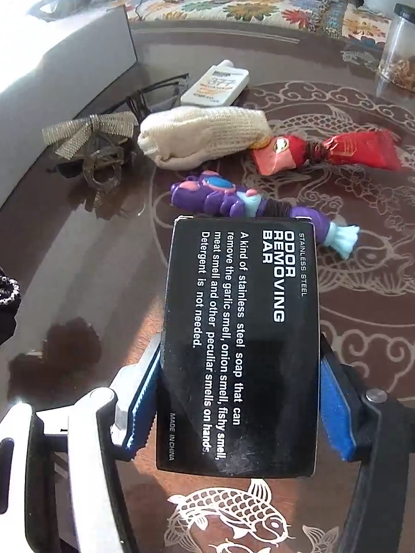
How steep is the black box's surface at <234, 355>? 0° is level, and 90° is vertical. 5 degrees
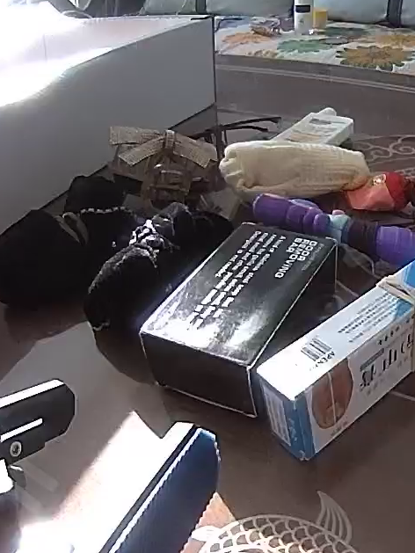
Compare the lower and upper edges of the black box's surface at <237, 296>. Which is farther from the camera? the upper edge
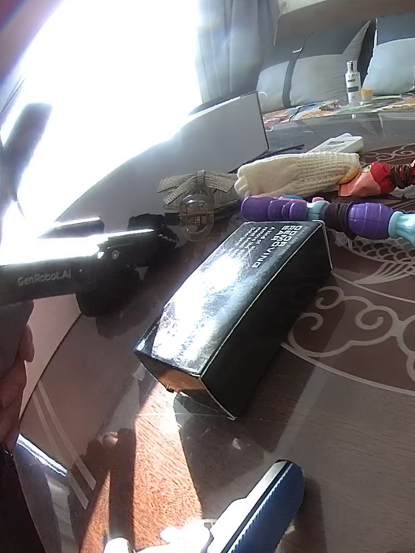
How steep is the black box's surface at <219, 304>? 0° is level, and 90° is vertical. 1 degree
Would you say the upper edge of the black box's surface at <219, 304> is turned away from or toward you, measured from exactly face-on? away from me
